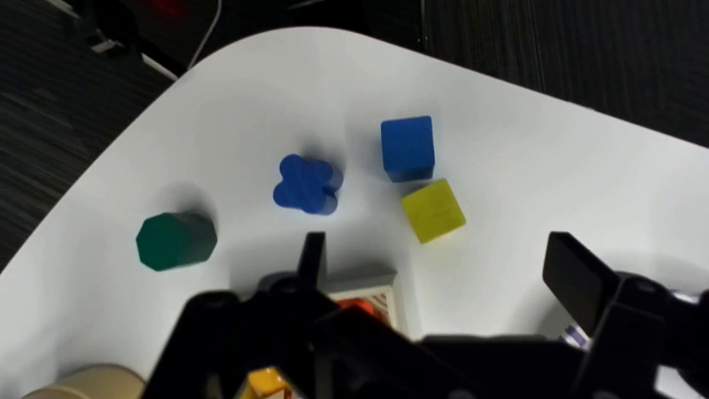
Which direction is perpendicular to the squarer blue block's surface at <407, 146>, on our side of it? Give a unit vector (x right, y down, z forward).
(-0.17, -0.07, -0.98)
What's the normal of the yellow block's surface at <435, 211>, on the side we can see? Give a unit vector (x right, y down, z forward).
(-0.14, -0.11, -0.98)
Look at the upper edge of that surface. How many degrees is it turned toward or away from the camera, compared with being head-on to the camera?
4 degrees away
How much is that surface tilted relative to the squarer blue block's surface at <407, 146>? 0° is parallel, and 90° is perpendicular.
3 degrees
